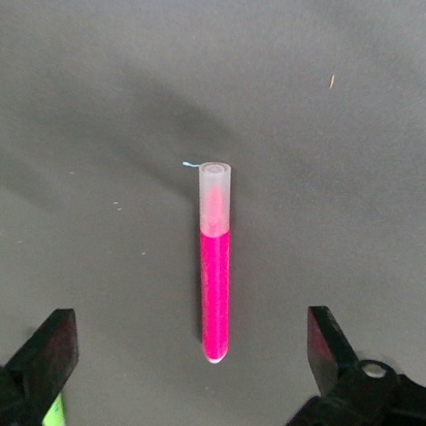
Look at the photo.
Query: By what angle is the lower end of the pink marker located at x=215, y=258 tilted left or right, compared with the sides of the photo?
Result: 0 degrees
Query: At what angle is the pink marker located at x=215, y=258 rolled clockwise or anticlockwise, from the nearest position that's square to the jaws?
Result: 1 degree clockwise
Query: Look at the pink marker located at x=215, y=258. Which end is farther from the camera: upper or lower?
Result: Lower
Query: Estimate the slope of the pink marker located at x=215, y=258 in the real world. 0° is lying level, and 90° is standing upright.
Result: 1 degree
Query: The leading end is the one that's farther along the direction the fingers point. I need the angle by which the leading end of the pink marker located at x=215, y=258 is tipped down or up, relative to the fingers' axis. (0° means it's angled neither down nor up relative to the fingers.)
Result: 69 degrees down
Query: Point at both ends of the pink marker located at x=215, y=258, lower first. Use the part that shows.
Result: x=215, y=362 and x=215, y=162
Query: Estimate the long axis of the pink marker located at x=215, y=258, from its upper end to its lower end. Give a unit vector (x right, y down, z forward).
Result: x=0.00, y=0.87, z=0.50
